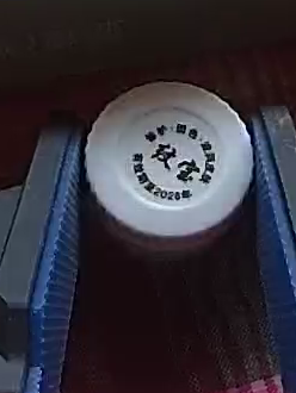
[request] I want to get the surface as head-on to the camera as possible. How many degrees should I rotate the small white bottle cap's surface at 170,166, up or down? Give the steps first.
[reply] Normal (right, down, forward): [0.02, -0.23, -0.97]
Result: Turn it down by 15°.
